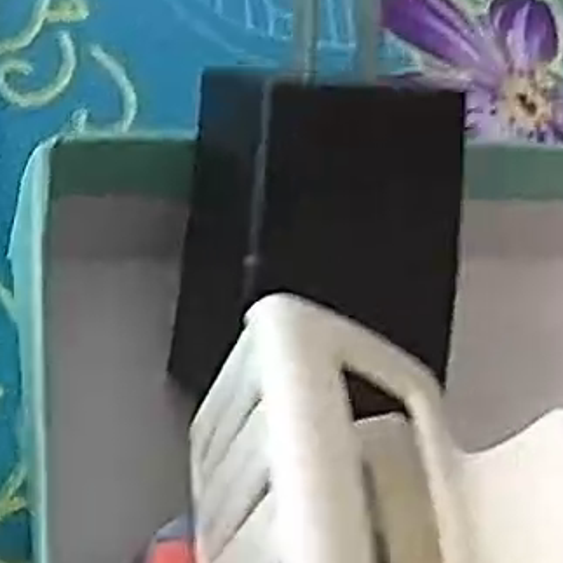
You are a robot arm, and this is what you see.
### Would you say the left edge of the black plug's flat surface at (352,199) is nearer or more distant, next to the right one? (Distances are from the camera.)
nearer

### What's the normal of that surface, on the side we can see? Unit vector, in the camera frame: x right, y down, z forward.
(0.43, 0.19, -0.88)

